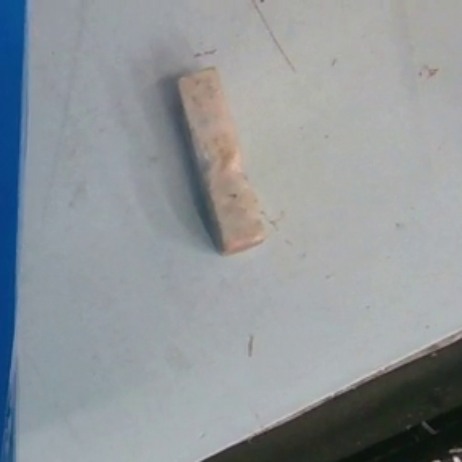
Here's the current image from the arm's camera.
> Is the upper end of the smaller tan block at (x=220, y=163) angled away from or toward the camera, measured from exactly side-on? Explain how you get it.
Ends: upper (x=195, y=71); lower (x=243, y=250)
Axis, lower to upper (right, down, forward): (-0.27, -0.96, 0.11)
Result: Away.
